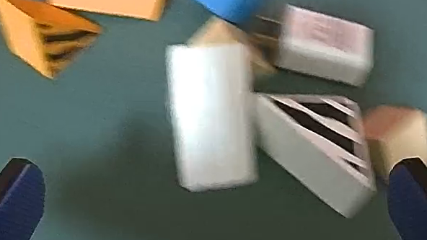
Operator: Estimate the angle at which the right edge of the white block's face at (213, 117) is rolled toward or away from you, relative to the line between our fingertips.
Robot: away by 11 deg
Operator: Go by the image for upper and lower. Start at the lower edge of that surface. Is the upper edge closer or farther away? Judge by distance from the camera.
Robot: closer
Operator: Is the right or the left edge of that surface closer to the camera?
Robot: left
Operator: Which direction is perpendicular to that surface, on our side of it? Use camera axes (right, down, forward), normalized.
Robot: x=0.19, y=0.21, z=-0.96
